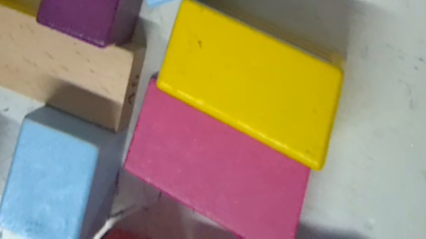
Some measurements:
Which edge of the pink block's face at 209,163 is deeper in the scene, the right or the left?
Left

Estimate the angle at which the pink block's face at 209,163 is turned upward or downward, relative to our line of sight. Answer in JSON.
{"direction": "down", "degrees": 18}

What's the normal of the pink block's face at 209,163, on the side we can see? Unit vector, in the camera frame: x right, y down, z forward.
x=-0.24, y=0.25, z=-0.94

